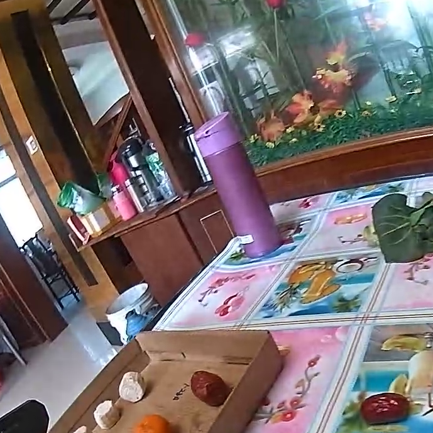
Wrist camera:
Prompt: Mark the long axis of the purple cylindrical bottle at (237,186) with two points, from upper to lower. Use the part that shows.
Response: (210,118) and (264,254)

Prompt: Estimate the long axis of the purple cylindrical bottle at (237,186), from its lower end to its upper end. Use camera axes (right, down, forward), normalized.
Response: x=-0.40, y=-0.89, z=-0.21

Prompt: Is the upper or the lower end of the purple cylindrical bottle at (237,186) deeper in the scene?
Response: Lower.

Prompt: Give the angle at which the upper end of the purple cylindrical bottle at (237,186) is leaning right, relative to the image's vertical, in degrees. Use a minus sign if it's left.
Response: -22

